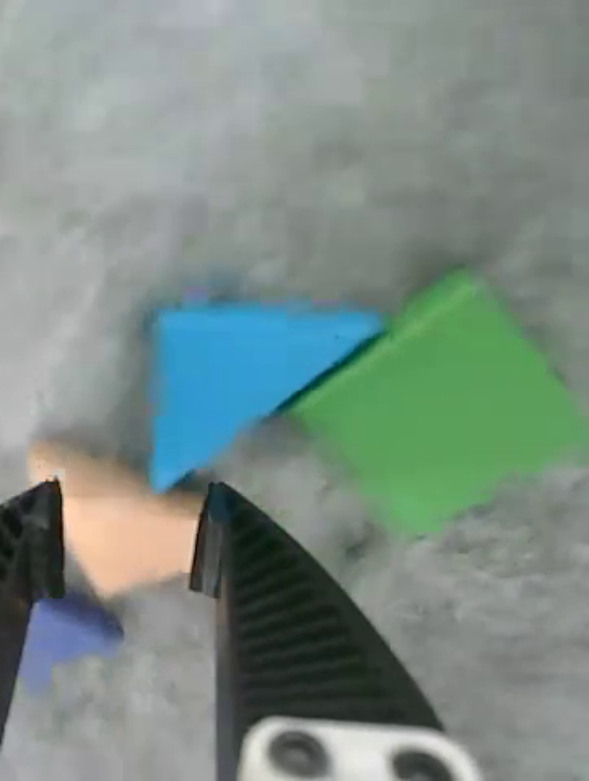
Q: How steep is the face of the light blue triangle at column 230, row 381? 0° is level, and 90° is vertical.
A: 2°
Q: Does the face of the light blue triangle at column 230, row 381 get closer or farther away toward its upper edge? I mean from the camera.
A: closer
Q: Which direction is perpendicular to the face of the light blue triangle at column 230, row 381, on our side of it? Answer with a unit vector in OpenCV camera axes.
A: [0.16, 0.41, -0.90]
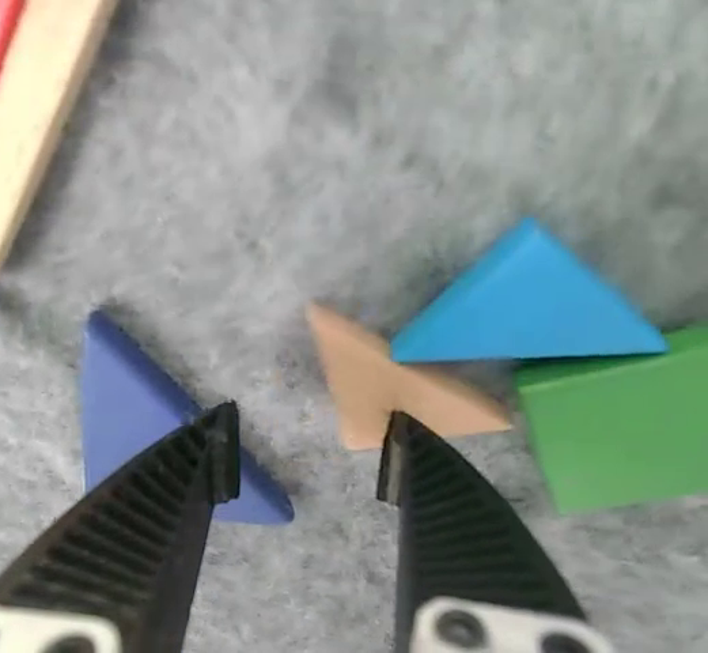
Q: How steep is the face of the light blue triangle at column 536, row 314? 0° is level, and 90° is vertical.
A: 3°
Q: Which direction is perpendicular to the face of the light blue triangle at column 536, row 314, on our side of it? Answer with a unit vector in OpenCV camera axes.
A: [-0.02, 0.56, -0.83]
